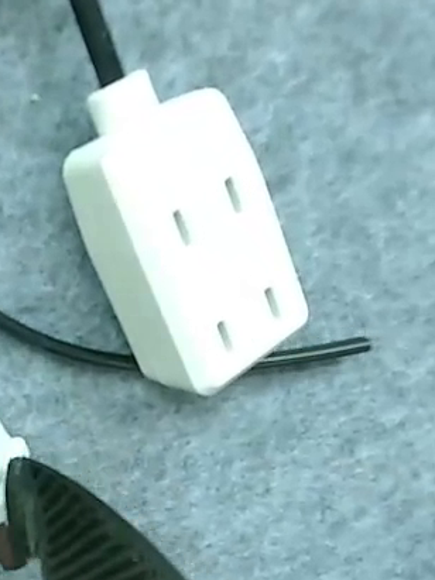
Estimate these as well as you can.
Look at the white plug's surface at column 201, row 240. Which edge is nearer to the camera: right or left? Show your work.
Normal (right, down, forward): [0.55, 0.09, -0.83]
Result: the left edge

